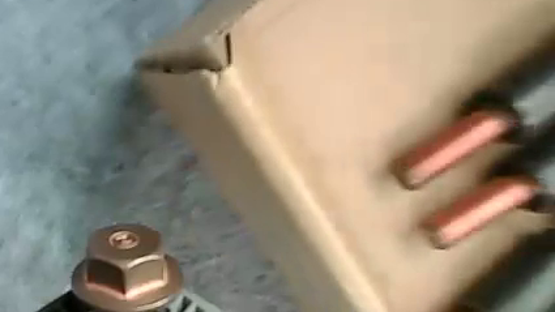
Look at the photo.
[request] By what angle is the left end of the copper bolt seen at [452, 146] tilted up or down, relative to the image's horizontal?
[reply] down by 31 degrees
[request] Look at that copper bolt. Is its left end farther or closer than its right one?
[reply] closer
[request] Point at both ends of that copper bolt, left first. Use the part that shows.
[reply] [398, 178] and [510, 110]
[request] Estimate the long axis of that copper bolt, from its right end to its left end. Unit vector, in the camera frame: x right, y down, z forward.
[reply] (-0.83, 0.51, -0.22)
